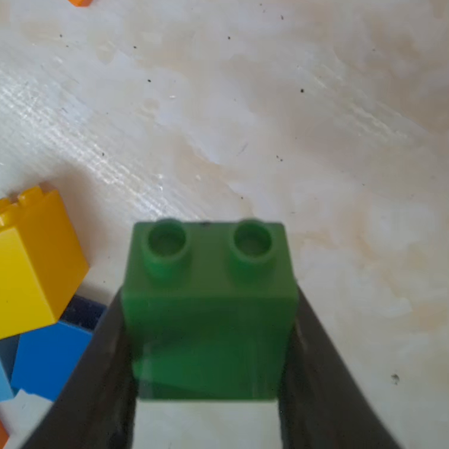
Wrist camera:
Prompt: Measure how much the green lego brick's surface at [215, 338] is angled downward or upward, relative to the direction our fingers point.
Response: Up by 2°

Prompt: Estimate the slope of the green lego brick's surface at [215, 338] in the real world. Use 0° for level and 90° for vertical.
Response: 16°

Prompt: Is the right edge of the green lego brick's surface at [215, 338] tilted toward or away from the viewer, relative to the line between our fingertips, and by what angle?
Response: Toward by 1°

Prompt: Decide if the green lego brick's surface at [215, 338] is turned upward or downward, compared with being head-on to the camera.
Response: Down

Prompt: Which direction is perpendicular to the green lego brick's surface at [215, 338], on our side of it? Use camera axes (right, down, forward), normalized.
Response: (0.02, 0.68, -0.74)

